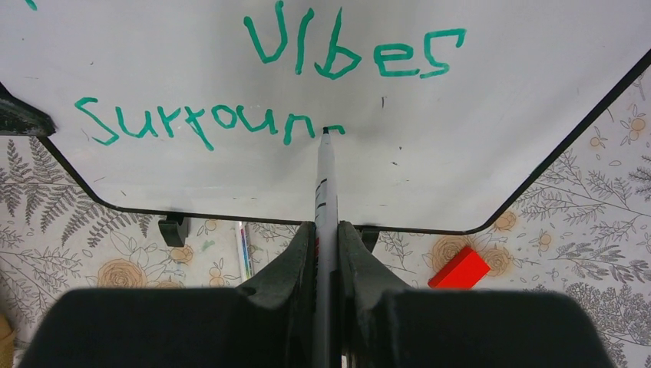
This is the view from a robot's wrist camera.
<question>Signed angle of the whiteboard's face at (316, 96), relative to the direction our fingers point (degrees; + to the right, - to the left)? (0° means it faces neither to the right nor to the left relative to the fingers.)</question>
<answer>-1</answer>
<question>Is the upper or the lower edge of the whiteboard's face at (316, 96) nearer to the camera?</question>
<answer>the upper edge</answer>
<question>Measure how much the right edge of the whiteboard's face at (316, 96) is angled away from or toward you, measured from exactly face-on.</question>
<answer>3° toward me</answer>
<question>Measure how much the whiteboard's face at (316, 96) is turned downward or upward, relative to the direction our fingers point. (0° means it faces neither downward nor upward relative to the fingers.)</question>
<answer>4° downward</answer>
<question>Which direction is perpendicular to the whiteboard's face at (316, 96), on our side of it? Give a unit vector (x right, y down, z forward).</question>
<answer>[-0.02, 0.81, -0.59]</answer>
